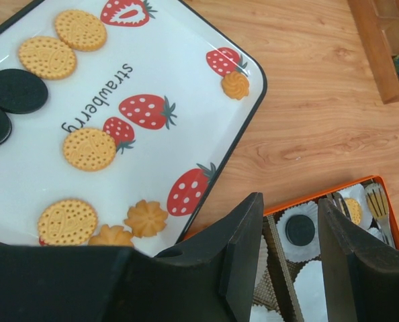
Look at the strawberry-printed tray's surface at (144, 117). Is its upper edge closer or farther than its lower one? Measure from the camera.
farther

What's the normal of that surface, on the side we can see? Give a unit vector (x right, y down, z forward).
[0.24, -0.22, -0.95]

